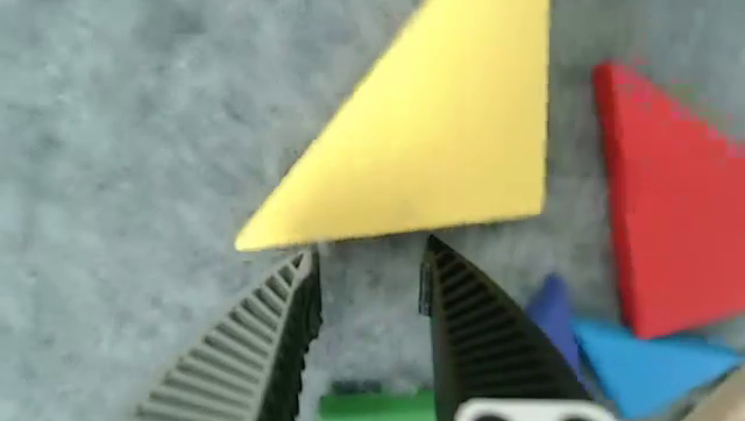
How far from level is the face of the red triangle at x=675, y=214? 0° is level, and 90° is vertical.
3 deg
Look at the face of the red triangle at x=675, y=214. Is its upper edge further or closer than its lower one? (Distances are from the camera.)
closer
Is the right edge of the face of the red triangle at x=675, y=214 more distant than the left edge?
yes
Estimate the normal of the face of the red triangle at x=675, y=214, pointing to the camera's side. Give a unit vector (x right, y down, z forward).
[0.07, 0.30, -0.95]
